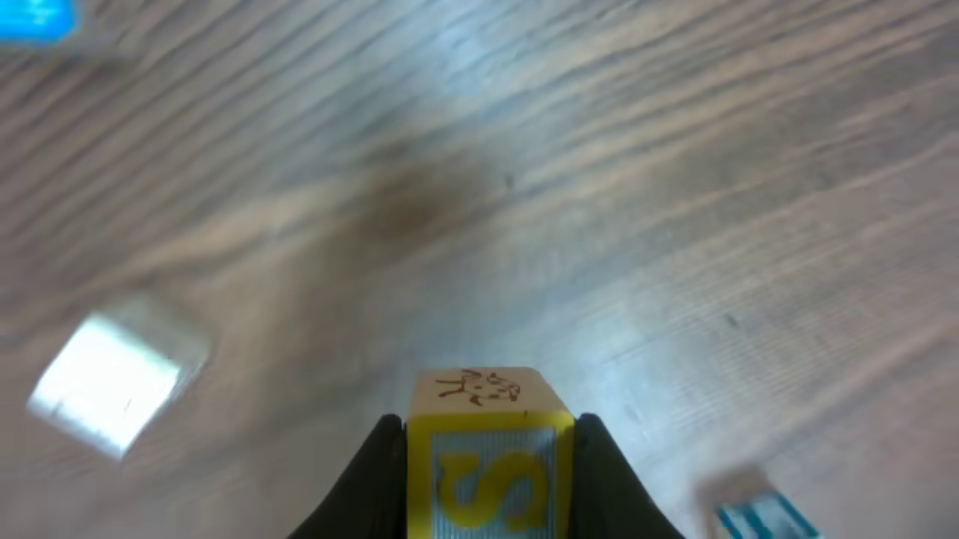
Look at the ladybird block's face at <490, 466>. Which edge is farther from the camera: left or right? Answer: right
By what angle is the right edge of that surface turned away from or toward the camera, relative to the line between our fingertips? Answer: away by 7 degrees
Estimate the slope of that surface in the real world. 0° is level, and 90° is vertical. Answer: 14 degrees
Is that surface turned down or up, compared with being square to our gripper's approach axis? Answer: up
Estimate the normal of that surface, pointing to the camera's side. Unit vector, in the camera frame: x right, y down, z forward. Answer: [0.12, 0.01, -0.99]
